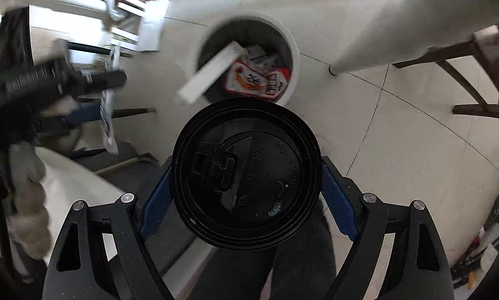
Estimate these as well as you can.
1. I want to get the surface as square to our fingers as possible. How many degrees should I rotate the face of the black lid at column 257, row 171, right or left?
turn it right by 2 degrees
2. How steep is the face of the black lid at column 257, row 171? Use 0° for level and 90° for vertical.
24 degrees
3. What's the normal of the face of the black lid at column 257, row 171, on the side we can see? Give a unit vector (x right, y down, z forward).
(-0.02, -0.10, -0.99)
